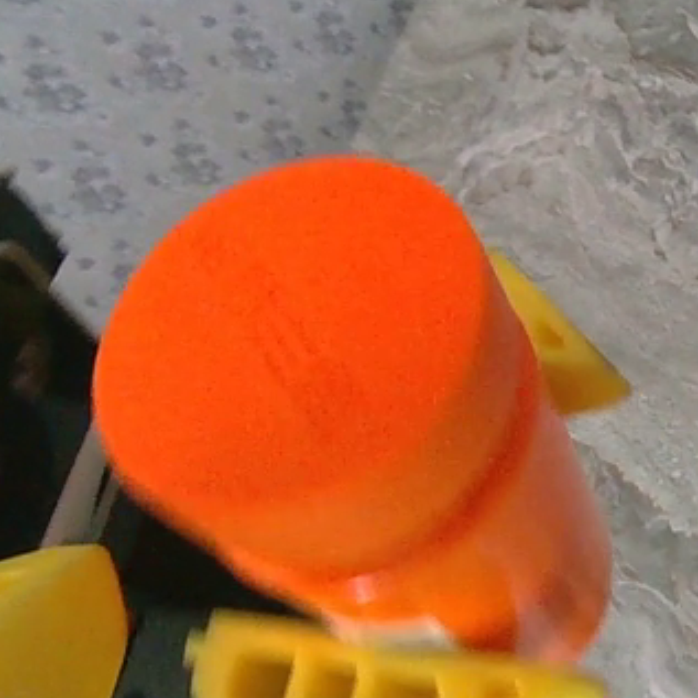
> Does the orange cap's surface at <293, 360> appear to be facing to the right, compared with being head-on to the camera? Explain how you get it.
Normal (right, down, forward): (-0.35, -0.45, -0.82)
Result: no
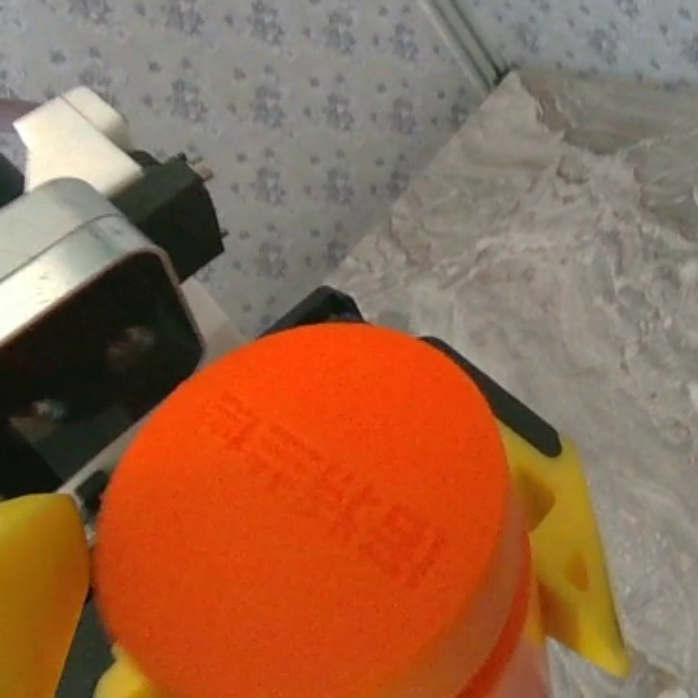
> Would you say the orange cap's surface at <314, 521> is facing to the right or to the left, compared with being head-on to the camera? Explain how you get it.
Normal (right, down, forward): (-0.13, -0.52, -0.84)
Result: left
